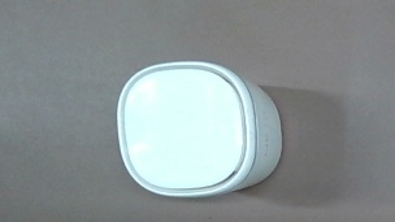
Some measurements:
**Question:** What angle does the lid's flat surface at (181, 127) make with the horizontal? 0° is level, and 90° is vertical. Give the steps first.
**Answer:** Normal (right, down, forward): (-0.40, -0.06, -0.91)
Up: (-0.40, -0.05, -0.91)
Result: 1 degree

